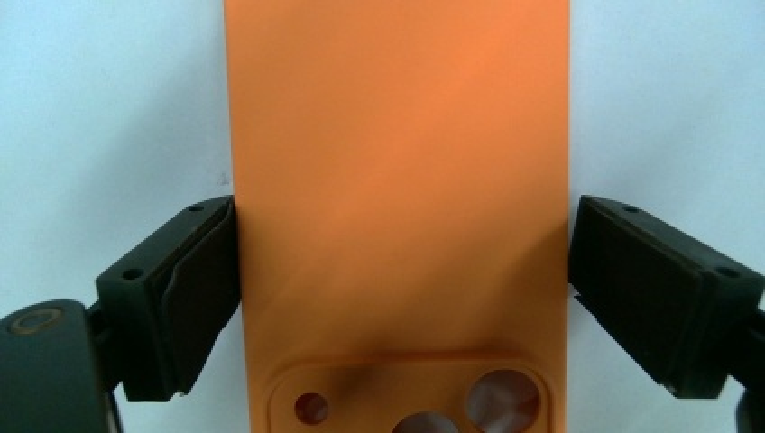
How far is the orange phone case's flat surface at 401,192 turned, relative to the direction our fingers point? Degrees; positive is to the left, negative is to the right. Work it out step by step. Normal (right, down, forward): [0.02, 0.06, -1.00]
Fingers: [0.00, -0.30, 0.95]
Result: -1
